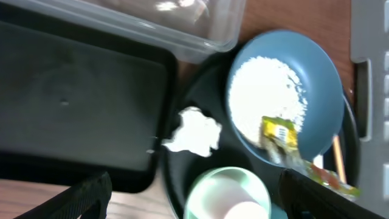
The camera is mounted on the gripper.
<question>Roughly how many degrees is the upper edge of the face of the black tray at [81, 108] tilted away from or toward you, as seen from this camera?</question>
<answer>3° away</answer>
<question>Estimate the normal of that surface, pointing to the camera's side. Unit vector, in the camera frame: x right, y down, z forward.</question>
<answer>x=0.24, y=-0.05, z=-0.97</answer>
